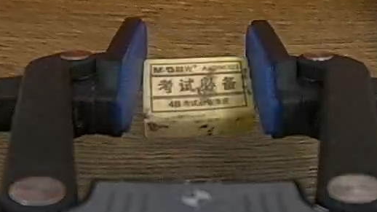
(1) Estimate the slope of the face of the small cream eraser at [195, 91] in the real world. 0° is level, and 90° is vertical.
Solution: 15°
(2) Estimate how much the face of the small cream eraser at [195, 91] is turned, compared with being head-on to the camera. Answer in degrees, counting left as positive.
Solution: 0
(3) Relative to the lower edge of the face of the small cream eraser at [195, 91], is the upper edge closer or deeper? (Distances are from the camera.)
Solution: deeper
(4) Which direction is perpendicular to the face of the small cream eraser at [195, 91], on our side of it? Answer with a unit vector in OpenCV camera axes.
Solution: (-0.01, -0.38, -0.92)
